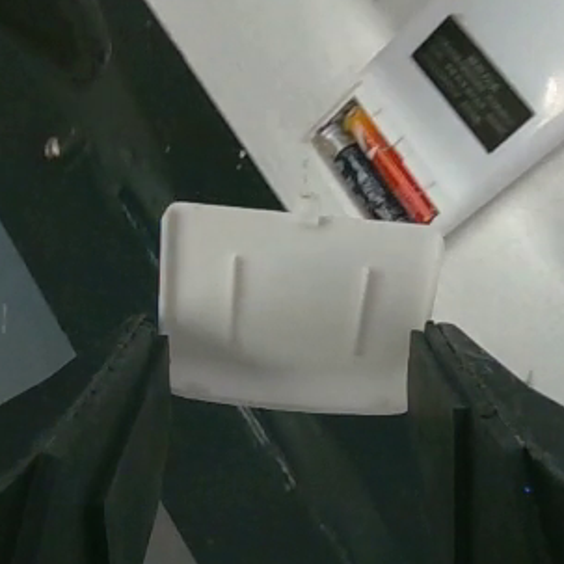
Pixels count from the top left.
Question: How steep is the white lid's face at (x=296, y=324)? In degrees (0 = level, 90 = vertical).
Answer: 35 deg.

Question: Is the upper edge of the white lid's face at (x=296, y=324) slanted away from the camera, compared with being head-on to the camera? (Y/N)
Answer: N

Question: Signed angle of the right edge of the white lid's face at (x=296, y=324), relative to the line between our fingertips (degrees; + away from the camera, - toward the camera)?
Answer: 1

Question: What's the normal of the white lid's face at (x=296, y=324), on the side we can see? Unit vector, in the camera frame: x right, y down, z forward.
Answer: x=-0.01, y=0.30, z=-0.95

